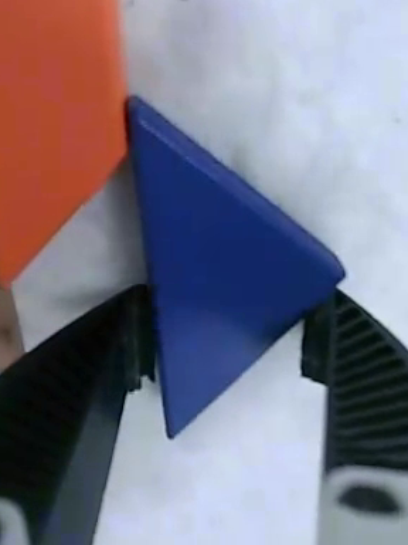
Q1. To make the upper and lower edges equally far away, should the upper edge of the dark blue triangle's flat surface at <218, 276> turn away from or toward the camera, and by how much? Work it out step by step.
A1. Normal (right, down, forward): (0.06, 0.55, -0.83)
Result: turn it away from the camera by 34 degrees

